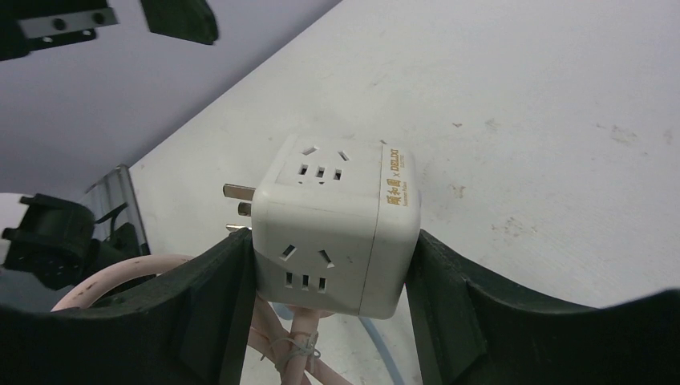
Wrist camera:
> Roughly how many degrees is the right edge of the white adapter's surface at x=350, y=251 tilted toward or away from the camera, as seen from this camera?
8° toward the camera
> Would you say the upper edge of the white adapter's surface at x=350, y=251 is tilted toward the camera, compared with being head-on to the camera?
yes
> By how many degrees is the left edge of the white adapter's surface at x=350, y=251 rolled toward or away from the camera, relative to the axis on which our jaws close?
8° away from the camera
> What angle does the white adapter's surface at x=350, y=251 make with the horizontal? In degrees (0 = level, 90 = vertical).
65°
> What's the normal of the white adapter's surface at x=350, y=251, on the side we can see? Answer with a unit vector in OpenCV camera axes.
(-0.13, 0.48, -0.87)
